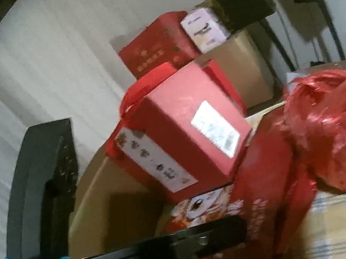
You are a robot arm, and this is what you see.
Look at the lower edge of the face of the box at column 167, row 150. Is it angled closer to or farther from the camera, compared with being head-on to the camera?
Farther
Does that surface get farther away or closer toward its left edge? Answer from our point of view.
Farther away
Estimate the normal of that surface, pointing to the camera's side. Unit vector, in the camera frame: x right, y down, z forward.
x=-0.42, y=0.57, z=-0.70
